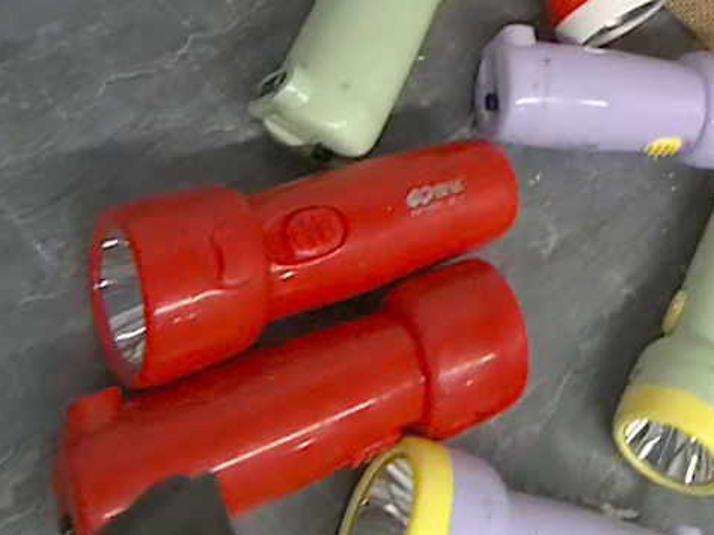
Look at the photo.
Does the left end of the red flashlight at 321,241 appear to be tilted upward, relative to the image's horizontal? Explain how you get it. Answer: Ends: left 95,322; right 514,171
Result: No
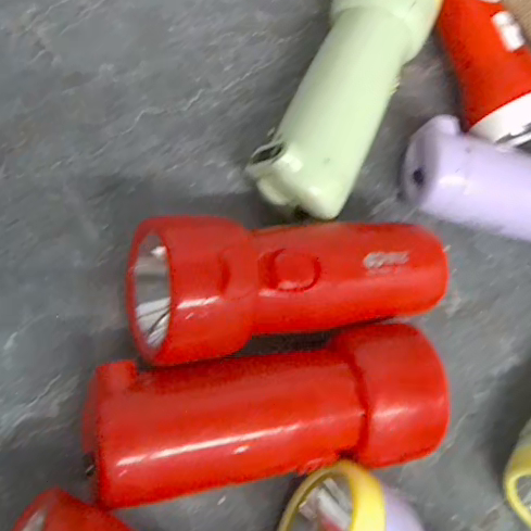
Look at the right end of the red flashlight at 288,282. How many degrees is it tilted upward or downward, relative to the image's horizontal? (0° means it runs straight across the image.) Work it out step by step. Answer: Ends: right 447,263; left 127,301
Result: 7 degrees up
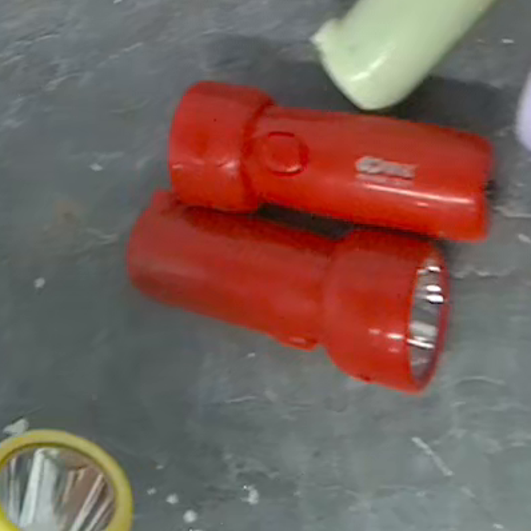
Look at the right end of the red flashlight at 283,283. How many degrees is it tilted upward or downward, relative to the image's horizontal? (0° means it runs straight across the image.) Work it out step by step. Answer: Ends: right 445,330; left 129,238
Result: 16 degrees down
